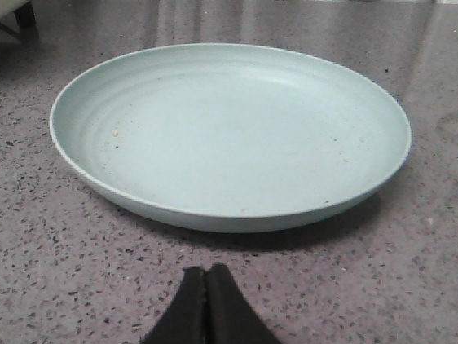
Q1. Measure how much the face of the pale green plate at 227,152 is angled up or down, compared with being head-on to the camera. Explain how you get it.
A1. Normal (right, down, forward): x=0.06, y=-0.79, z=-0.61
Result: 55 degrees up.

